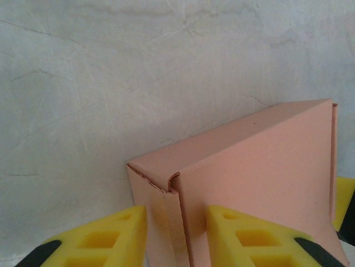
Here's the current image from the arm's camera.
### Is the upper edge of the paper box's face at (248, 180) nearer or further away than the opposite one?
nearer

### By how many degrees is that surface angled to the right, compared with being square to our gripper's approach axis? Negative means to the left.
36

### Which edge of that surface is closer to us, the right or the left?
left

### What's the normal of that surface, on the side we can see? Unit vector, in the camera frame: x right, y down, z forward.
[0.58, 0.11, -0.81]

